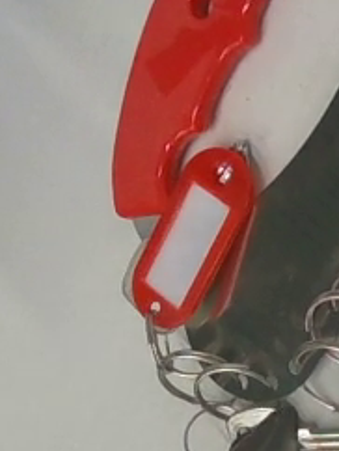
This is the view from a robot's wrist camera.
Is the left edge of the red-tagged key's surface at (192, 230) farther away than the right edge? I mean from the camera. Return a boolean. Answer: True
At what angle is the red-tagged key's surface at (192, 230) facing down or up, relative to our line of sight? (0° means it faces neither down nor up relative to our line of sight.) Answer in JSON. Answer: {"direction": "up", "degrees": 1}
